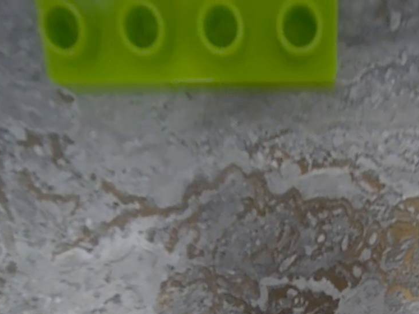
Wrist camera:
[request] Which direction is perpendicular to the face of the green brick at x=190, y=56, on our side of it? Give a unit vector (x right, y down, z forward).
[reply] (-0.27, -0.04, -0.96)
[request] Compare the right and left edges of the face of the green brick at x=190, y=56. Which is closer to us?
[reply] right
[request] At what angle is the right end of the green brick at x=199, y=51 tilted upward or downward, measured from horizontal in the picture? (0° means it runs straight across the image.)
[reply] 1 degree up
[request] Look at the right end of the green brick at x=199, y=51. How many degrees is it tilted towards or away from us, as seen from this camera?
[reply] 16 degrees towards
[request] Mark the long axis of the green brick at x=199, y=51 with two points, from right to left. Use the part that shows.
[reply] x=336, y=50 and x=42, y=54
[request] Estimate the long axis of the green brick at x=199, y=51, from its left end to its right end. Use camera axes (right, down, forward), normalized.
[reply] (0.96, -0.06, -0.26)
